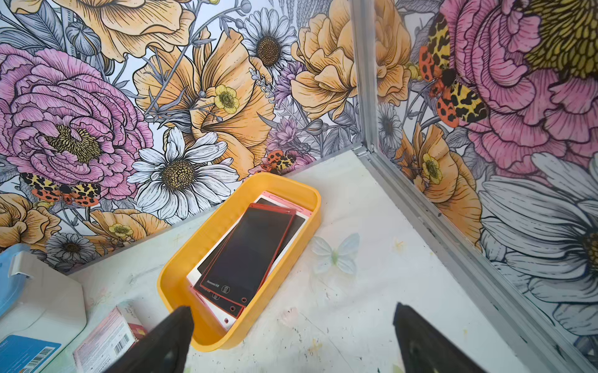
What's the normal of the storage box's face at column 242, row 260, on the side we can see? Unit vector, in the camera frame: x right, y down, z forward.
x=-0.32, y=-0.68, z=-0.66
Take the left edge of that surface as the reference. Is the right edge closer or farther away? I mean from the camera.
Closer.
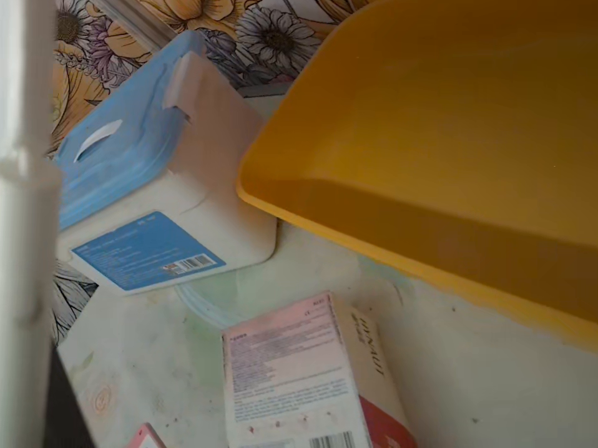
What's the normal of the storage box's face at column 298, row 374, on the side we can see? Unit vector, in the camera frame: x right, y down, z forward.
x=-0.61, y=-0.51, z=-0.61
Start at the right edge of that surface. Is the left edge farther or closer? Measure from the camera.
Farther.
